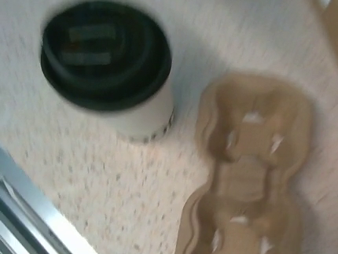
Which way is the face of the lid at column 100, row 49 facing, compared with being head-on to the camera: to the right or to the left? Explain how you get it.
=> Normal (right, down, forward): x=-0.18, y=-0.42, z=-0.89
Result: left
